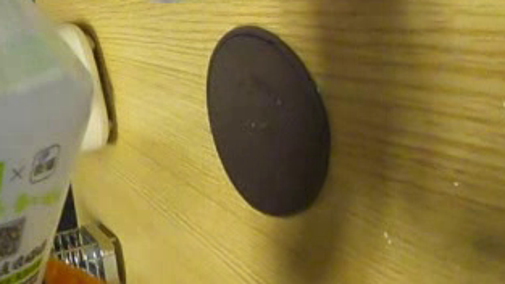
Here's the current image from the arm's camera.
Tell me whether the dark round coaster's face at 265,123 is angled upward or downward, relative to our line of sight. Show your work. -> Normal (right, down, forward): [-0.80, 0.26, -0.54]
Result: downward
